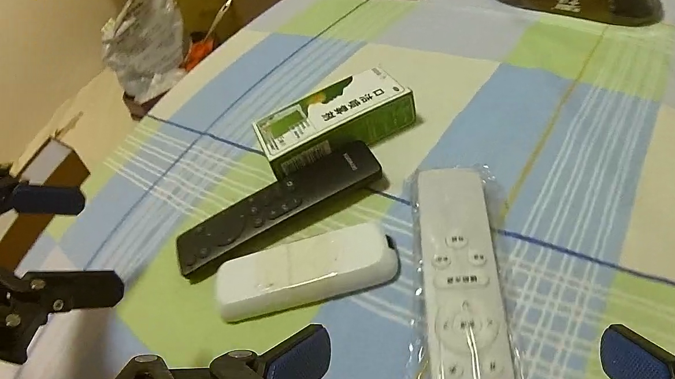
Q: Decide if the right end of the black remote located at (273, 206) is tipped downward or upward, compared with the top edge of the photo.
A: Upward.
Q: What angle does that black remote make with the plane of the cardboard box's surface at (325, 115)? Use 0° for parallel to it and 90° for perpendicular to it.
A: 0 degrees.
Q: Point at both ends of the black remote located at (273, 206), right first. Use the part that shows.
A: (375, 154) and (175, 262)
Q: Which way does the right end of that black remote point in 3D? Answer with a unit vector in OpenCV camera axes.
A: (0.89, -0.45, 0.07)
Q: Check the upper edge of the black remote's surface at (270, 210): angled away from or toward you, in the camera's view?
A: Away from me.
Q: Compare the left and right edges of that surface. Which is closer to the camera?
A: The right edge.
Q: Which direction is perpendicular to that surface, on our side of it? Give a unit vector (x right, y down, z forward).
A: (-0.27, -0.65, -0.71)
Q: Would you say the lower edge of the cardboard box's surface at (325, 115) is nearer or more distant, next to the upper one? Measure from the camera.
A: Nearer.
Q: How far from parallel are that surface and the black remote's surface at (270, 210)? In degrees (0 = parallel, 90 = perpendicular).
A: 1 degree.
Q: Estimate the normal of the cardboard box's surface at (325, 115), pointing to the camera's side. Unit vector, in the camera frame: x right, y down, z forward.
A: (-0.27, -0.66, -0.70)
